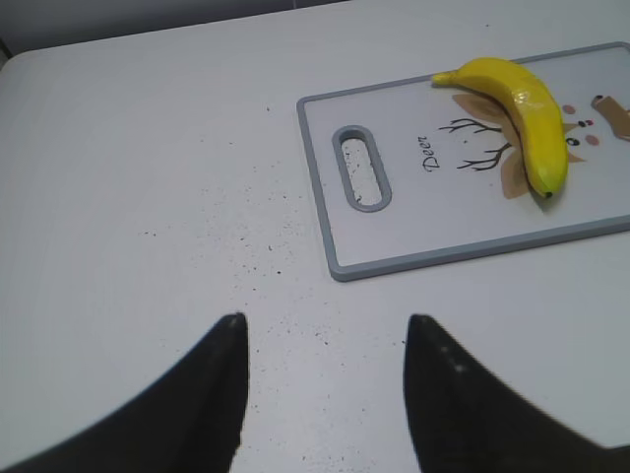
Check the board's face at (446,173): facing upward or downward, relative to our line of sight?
up
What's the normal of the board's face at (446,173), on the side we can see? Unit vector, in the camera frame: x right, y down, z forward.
(-0.11, -0.59, -0.80)
